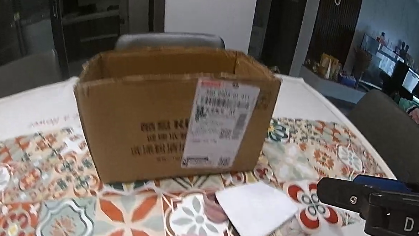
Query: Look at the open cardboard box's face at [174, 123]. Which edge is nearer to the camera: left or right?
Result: Left
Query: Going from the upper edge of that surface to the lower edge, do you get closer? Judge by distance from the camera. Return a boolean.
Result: False
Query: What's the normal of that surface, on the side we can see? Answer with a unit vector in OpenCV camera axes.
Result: x=0.24, y=0.52, z=-0.82
